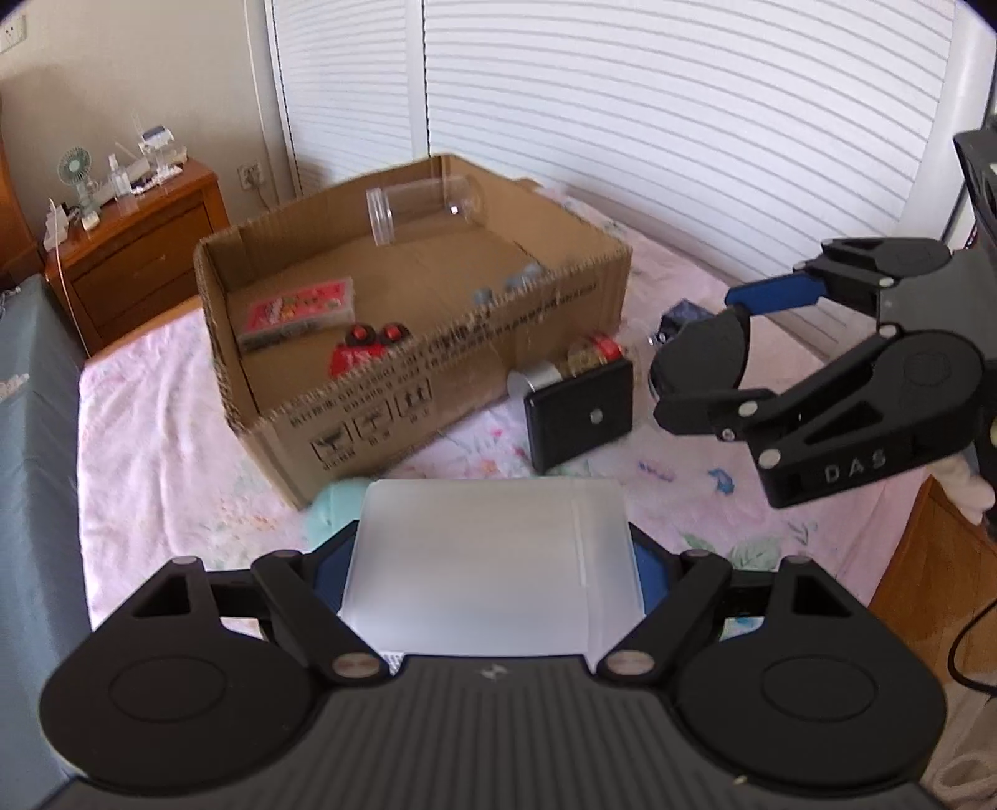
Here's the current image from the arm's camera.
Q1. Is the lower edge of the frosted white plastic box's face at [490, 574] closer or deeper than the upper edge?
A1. closer

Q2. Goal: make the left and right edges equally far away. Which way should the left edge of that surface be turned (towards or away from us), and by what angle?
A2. turn it 3 deg towards us

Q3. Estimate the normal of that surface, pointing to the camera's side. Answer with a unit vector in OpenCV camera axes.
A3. (-0.04, -0.69, -0.72)

